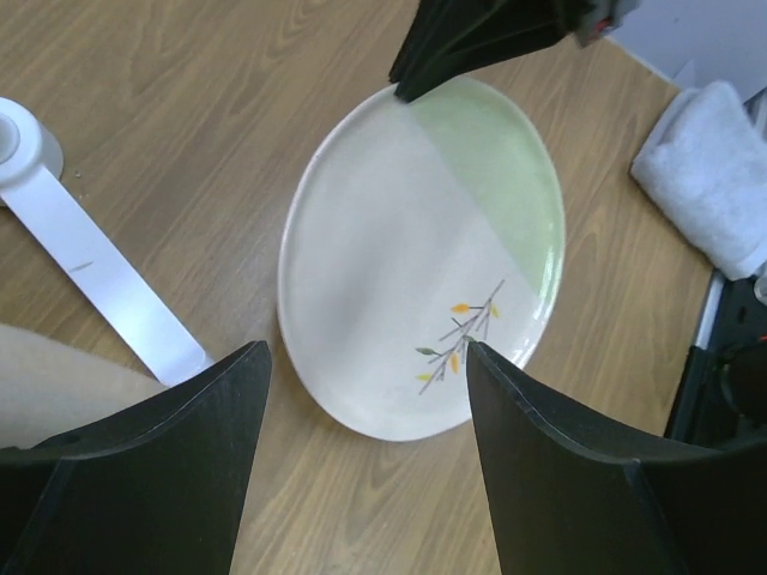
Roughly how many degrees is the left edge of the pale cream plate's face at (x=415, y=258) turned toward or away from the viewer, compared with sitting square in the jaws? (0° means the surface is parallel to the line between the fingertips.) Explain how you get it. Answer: Normal (right, down, forward): [0.50, 0.16, -0.85]
Line between the fingertips: [1.00, 0.00, -0.01]
Result: 31 degrees toward
